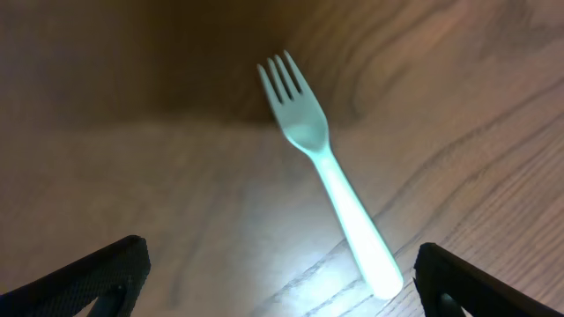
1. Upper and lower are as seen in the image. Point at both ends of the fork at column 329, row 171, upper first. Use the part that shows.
column 269, row 58 and column 394, row 296
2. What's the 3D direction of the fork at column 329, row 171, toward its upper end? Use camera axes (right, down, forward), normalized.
(-0.48, -0.87, -0.11)
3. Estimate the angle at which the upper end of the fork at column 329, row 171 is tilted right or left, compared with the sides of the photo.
left by 28 degrees
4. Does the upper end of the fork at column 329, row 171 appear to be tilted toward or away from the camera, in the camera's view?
toward
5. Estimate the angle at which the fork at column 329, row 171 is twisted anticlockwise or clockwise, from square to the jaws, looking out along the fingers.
anticlockwise by 30 degrees
